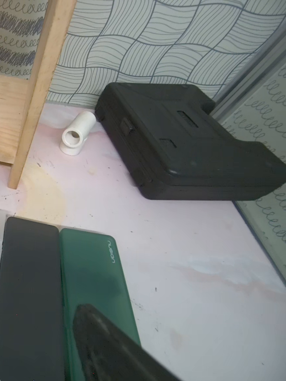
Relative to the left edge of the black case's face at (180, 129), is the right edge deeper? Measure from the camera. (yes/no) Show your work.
Normal (right, down, forward): (0.52, -0.61, -0.60)
Result: Yes.
